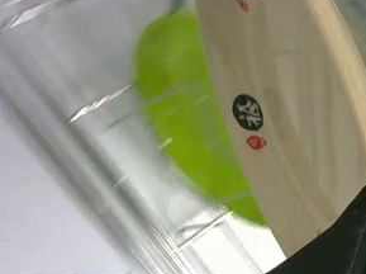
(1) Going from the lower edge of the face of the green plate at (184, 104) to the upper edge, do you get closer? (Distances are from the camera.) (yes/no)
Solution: Yes
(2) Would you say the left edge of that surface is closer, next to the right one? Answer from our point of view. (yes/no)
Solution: No
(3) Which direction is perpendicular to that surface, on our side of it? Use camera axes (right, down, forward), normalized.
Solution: x=-0.67, y=0.50, z=-0.55
